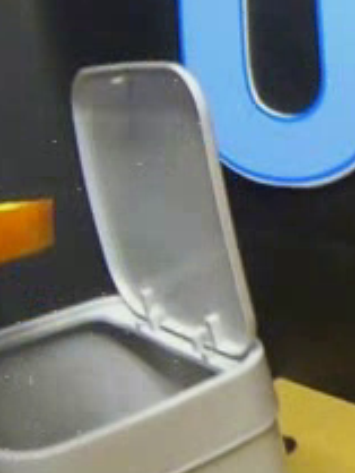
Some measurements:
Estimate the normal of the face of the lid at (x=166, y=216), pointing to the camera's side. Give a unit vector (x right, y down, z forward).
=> x=-0.83, y=0.34, z=-0.44
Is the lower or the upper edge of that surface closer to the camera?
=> Upper.
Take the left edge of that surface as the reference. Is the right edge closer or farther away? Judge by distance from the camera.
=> Closer.
